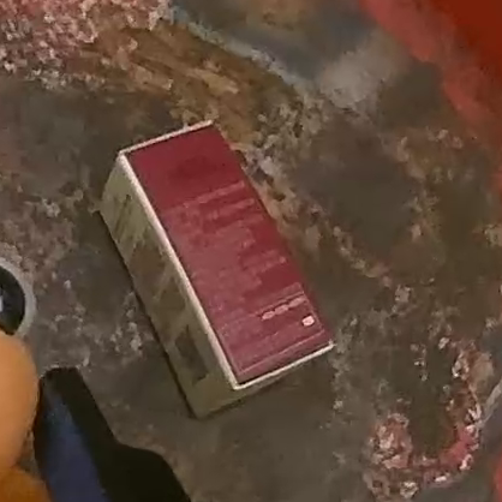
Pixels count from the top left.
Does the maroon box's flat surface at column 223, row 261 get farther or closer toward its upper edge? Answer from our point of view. farther
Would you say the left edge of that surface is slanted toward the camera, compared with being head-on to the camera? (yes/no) yes
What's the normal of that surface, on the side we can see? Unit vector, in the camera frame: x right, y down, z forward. (0.34, -0.40, -0.85)
